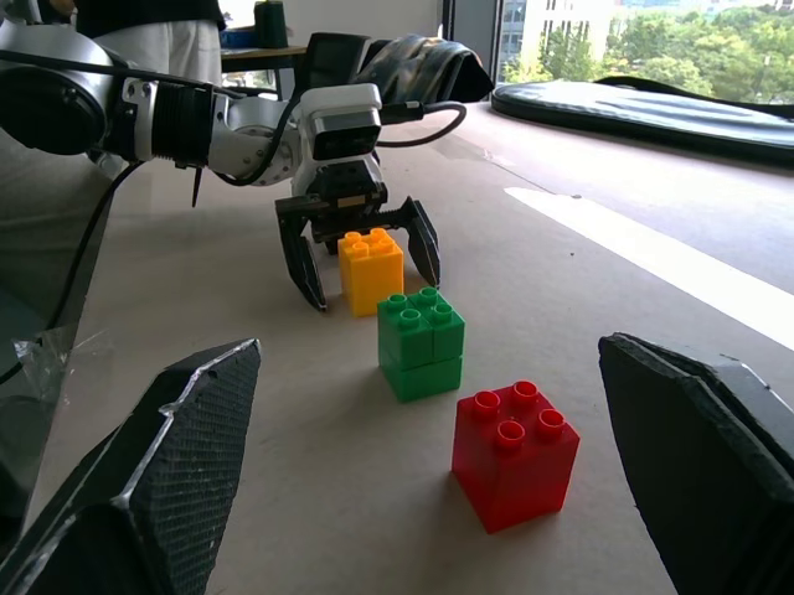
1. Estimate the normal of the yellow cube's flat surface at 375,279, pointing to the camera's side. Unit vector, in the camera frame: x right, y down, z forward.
(0.33, 0.50, -0.80)
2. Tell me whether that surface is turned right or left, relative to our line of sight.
right
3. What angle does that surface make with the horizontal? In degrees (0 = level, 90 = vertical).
90°
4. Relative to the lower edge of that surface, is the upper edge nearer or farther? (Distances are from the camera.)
nearer
